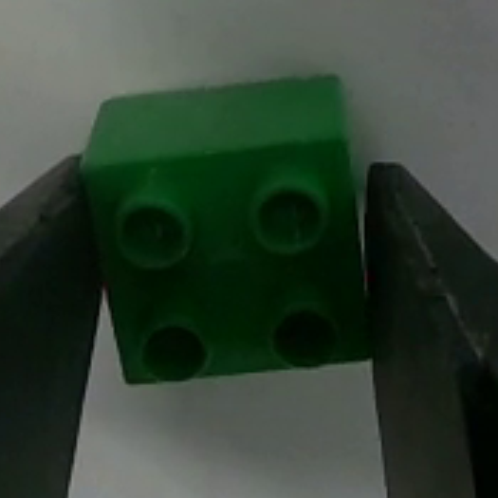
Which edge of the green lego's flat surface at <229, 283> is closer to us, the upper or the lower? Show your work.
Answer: Normal (right, down, forward): [-0.05, 0.47, -0.88]
Result: The upper edge
